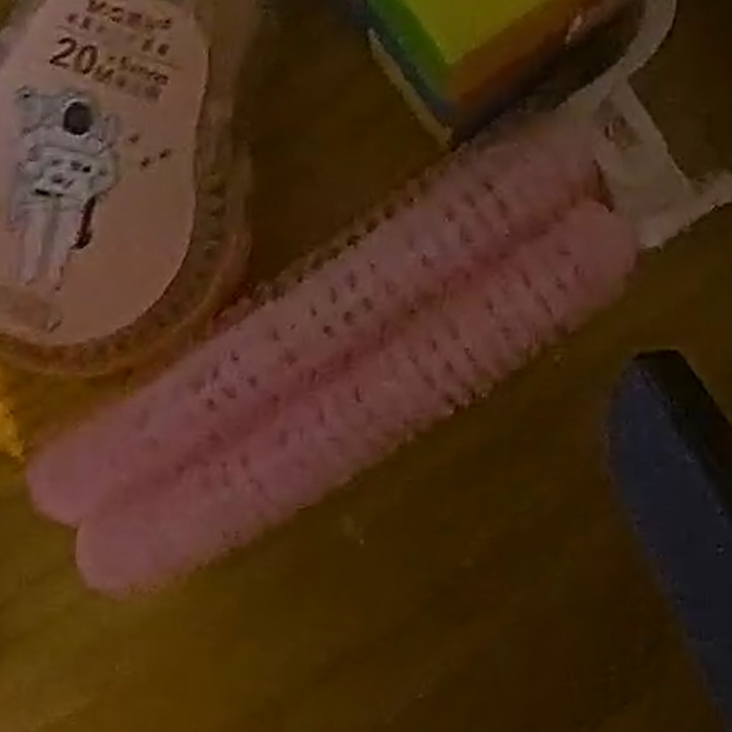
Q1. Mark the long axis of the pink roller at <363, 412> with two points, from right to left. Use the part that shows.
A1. <630, 224> and <85, 582>

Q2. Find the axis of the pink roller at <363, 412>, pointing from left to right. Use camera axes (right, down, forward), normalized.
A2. [0.83, -0.56, -0.08]

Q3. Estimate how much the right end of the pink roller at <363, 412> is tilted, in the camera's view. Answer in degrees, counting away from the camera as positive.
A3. -7

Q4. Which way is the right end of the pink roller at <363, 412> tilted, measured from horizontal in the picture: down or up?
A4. up

